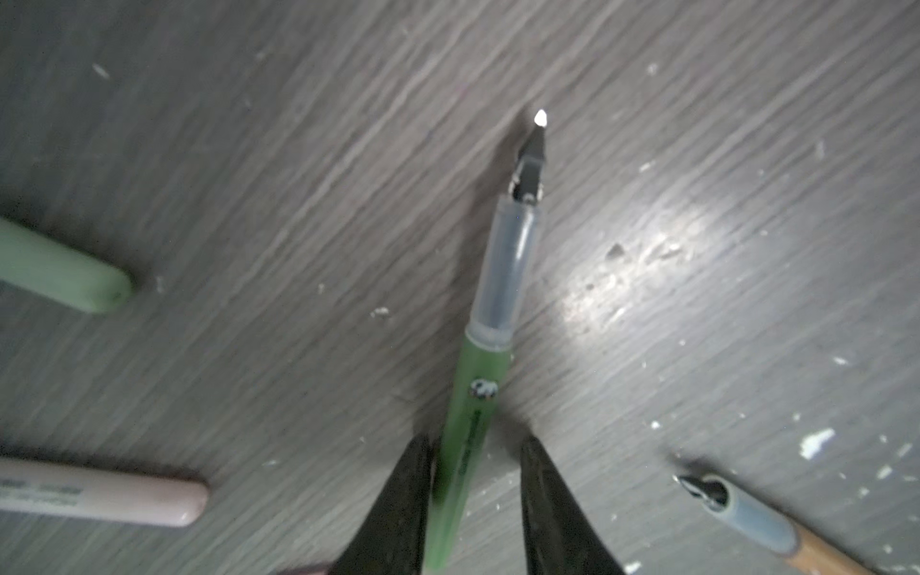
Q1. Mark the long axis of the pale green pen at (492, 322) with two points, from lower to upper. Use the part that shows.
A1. (428, 568) and (548, 111)

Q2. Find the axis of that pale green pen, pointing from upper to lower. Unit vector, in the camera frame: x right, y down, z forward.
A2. x=-0.21, y=0.91, z=0.35

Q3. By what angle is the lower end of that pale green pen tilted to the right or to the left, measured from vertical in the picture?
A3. 15° to the left

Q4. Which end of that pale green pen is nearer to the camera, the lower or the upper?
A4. the upper end

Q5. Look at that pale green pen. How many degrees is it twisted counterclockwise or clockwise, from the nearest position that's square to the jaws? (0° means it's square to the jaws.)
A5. 13° clockwise

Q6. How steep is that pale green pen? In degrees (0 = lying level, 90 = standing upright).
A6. 2°

